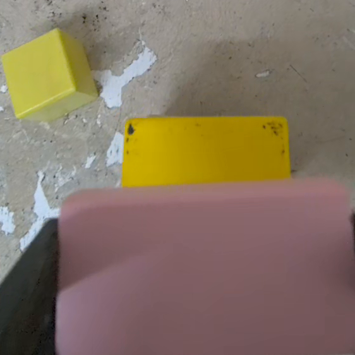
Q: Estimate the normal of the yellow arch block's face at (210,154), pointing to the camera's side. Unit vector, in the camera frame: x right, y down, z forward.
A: (-0.16, 0.06, -0.98)
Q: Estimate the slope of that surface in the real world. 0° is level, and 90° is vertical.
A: 1 degree.
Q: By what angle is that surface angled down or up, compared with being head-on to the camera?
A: Down by 1 degree.
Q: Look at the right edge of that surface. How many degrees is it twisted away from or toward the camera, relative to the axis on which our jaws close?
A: Toward by 7 degrees.
